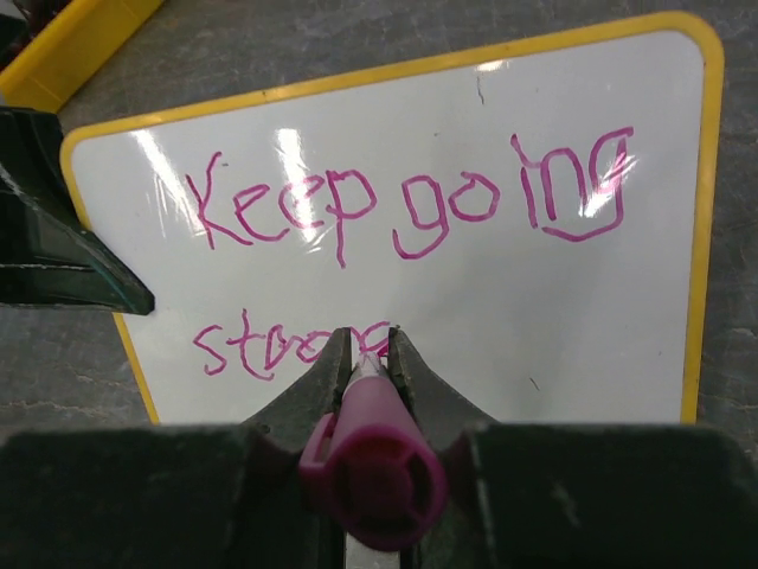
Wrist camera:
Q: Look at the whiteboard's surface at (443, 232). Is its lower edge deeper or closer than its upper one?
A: Deeper
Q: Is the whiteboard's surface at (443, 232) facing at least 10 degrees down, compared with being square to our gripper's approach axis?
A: No
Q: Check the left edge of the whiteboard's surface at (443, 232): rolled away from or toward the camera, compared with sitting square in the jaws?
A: Away
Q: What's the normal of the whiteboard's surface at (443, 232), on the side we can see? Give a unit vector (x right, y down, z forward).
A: (-0.26, 0.31, -0.92)
